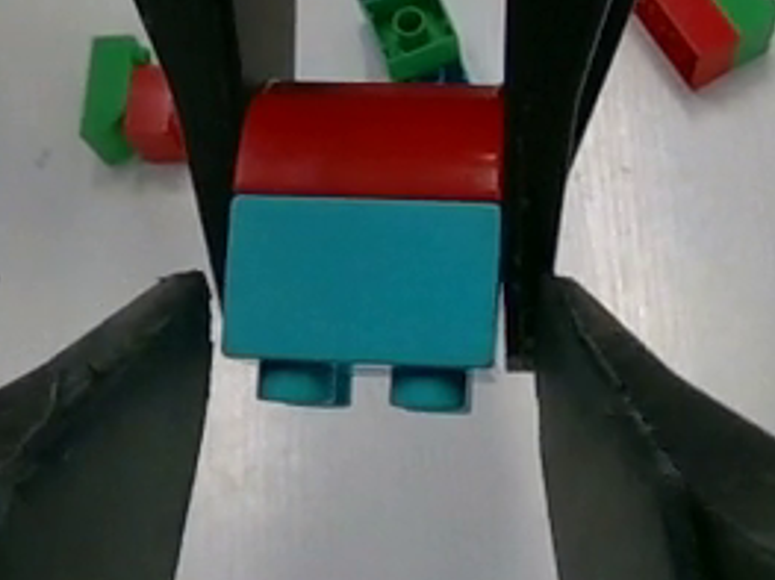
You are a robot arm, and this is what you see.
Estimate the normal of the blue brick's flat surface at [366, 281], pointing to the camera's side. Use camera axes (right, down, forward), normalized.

(-0.11, -0.22, -0.97)

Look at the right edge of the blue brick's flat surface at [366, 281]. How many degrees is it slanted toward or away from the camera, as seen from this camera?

7° toward

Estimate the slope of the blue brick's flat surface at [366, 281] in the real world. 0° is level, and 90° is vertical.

4°

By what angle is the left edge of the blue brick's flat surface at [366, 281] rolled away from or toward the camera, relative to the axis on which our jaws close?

4° away

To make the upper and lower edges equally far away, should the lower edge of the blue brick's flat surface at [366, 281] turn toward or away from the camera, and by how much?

Turn it 13° away from the camera

